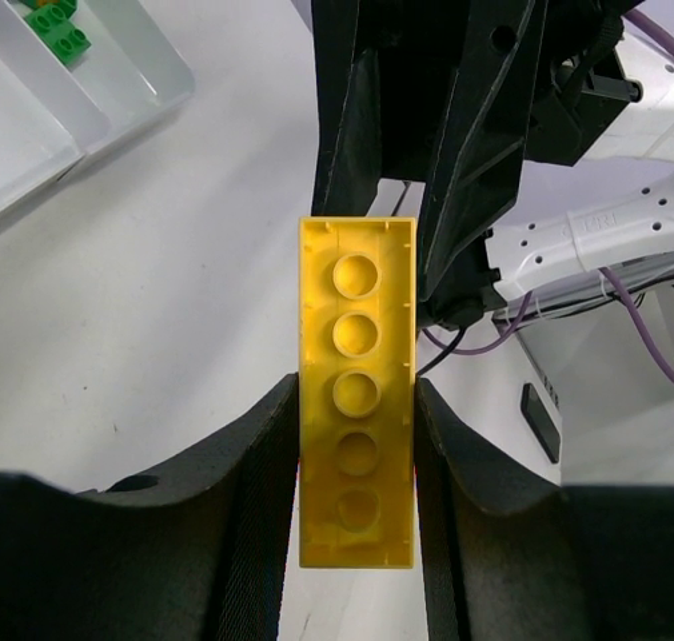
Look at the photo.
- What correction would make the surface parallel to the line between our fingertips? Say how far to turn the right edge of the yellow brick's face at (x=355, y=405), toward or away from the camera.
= Turn it 1 degree toward the camera.
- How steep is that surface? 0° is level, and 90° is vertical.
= 58 degrees.
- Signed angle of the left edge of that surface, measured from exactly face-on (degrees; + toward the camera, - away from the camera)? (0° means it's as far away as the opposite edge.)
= -2
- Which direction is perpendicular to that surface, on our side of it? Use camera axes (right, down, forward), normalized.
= (-0.06, 0.00, -1.00)
